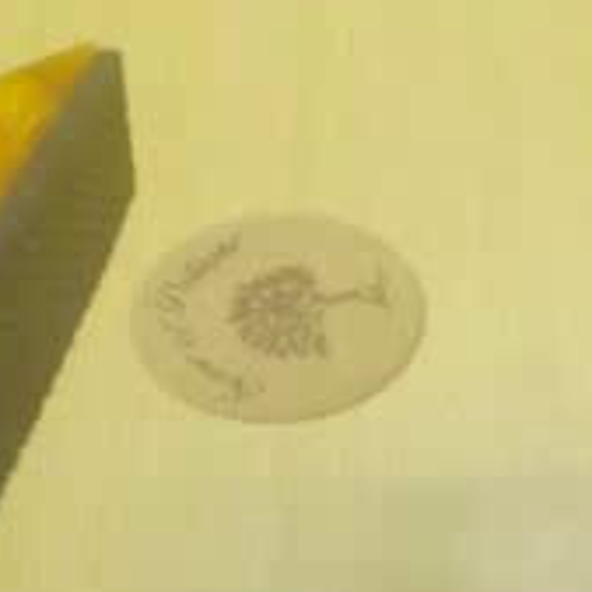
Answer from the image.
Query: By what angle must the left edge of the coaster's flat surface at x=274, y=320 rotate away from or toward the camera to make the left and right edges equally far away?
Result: turn it toward the camera by 11 deg
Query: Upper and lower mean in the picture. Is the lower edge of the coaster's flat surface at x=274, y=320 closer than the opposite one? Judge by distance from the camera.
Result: yes
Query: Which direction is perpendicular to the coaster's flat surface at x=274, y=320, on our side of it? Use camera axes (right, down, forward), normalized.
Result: (-0.16, -0.38, -0.91)
